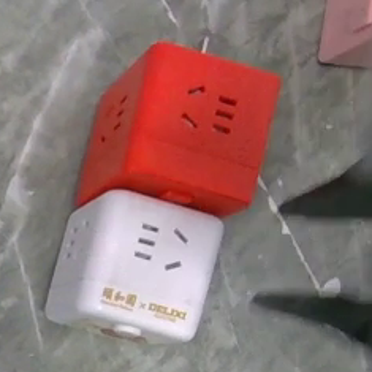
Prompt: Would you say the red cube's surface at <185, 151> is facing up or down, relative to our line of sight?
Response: Up.

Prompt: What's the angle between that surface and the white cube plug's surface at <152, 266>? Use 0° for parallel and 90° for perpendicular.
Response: 5°.

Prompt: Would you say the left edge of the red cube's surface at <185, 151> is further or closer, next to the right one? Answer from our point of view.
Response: Closer.

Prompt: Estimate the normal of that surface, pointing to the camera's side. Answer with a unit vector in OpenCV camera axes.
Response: x=0.46, y=-0.24, z=-0.85

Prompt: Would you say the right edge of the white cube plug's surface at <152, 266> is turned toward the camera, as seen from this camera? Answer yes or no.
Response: No.

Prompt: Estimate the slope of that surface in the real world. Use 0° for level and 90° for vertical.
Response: 5°.

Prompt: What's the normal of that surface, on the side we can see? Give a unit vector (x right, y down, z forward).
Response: x=0.51, y=-0.18, z=-0.84

